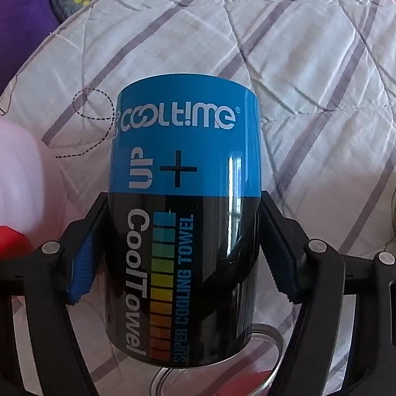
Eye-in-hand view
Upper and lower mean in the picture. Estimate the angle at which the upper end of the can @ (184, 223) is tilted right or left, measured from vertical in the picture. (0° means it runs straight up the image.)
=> 0 degrees
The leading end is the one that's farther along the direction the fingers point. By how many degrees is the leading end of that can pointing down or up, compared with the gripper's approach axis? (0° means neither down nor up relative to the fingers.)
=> 61 degrees up
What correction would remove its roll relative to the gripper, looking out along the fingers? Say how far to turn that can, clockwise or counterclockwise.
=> 0 degrees
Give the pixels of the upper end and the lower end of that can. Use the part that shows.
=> (184, 74) and (183, 368)
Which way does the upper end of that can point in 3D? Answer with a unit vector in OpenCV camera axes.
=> x=-0.01, y=-1.00, z=-0.02
